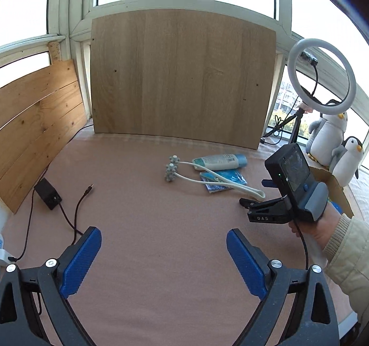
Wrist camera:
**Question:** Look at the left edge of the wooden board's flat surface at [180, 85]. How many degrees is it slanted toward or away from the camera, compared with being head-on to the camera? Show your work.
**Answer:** Normal (right, down, forward): x=-0.03, y=0.53, z=-0.85
Result: away by 2 deg

